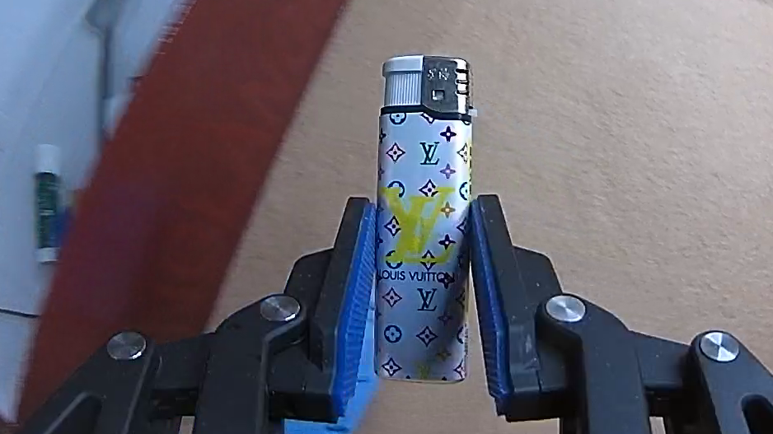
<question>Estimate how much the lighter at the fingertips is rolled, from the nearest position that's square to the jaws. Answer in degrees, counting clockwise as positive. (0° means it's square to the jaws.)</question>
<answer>2</answer>
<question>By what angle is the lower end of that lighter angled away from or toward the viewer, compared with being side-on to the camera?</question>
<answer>toward the viewer by 1°</answer>
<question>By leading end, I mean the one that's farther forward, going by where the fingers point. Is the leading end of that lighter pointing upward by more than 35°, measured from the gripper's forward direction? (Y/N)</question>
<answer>Y</answer>
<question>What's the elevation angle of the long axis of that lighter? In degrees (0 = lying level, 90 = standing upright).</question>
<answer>11°</answer>
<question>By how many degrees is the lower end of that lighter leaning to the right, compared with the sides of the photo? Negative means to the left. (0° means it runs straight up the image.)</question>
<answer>-2</answer>
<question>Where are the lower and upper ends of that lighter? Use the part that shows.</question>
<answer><419, 382> and <429, 56></answer>
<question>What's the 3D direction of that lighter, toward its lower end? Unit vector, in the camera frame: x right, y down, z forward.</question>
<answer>[-0.04, 1.00, -0.01]</answer>
